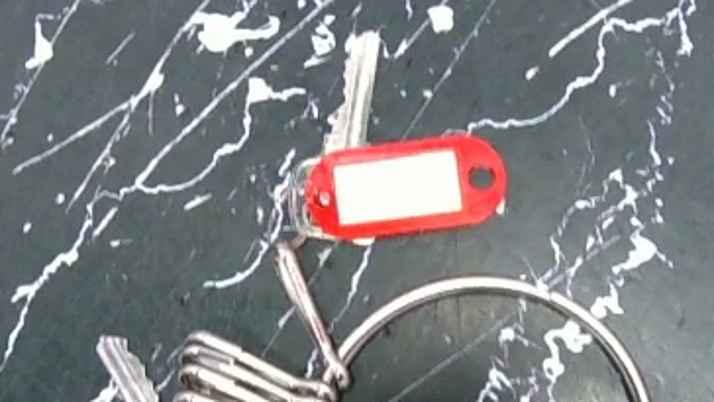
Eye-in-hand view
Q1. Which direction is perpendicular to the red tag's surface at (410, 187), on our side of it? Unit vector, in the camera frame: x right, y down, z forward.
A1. (-0.11, -0.21, -0.97)

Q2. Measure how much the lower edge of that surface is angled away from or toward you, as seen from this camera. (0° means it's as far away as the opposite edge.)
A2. 13° toward

